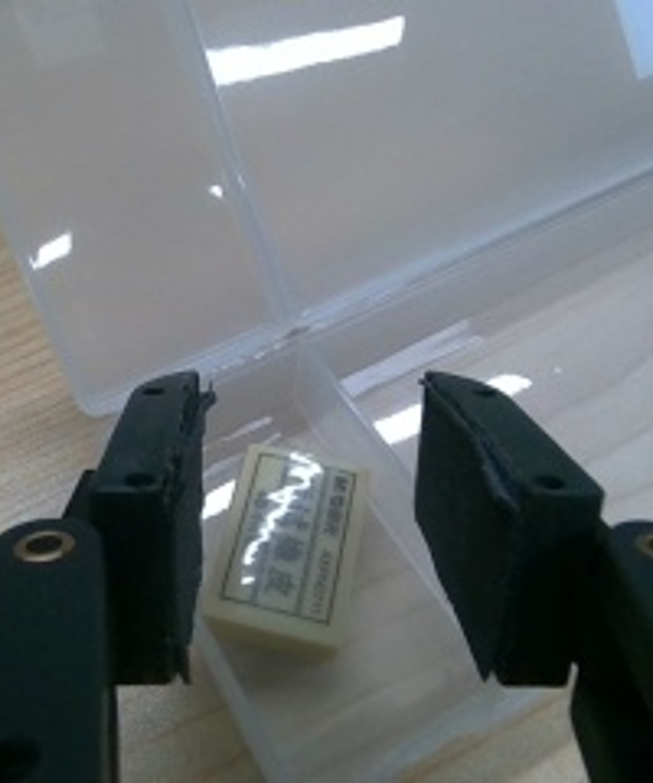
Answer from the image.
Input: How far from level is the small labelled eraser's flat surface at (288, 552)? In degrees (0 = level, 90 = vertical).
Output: 2°
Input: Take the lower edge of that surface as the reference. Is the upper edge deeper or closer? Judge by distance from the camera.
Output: deeper
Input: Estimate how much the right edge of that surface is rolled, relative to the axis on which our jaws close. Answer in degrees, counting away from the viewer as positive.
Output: 0
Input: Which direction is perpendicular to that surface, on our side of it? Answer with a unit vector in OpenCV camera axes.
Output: (0.10, -0.51, -0.85)
